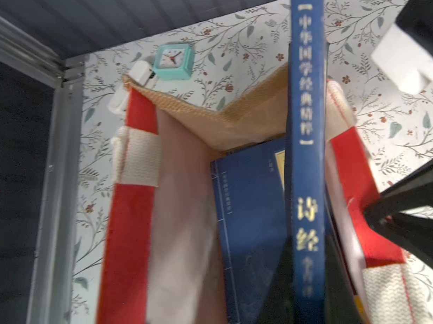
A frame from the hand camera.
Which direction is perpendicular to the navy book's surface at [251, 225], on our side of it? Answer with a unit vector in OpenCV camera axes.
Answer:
(-0.43, -0.19, -0.88)
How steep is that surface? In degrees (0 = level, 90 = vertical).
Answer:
4°
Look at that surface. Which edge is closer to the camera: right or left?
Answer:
The right edge
